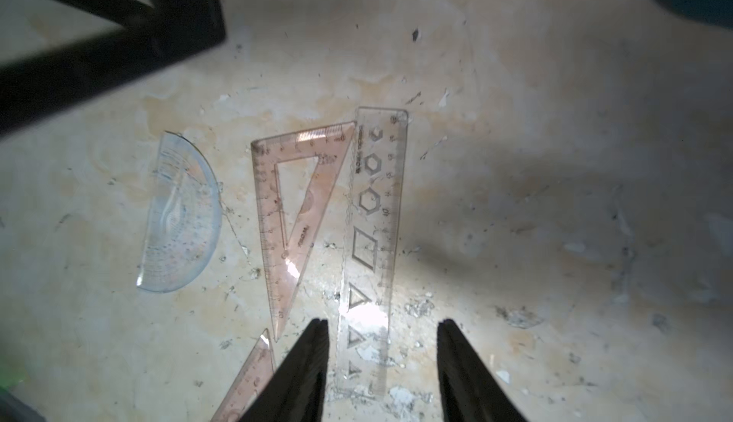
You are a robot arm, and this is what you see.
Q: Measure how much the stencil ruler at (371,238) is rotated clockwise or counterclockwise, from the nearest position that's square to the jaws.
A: 5° clockwise
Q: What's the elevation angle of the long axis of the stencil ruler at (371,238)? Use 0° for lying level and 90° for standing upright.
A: 0°
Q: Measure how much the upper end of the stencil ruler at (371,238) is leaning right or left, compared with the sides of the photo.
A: 4° right
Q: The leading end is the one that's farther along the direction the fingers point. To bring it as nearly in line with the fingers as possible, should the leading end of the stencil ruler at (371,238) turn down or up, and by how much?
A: Turn it 65° down
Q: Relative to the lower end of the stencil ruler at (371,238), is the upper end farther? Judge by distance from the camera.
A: Nope
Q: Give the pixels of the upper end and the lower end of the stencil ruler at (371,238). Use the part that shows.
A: (381,108) and (359,394)
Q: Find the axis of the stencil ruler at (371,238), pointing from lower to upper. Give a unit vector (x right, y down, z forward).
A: (0.08, -0.99, -0.12)
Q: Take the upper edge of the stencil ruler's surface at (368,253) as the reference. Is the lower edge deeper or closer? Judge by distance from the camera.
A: Deeper
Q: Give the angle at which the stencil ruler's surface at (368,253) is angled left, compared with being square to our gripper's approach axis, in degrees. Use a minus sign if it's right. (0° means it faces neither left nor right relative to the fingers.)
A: 11
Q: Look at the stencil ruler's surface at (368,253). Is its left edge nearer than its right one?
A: Nope
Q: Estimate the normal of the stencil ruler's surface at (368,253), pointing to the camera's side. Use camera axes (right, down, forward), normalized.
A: (-0.22, 0.10, -0.97)
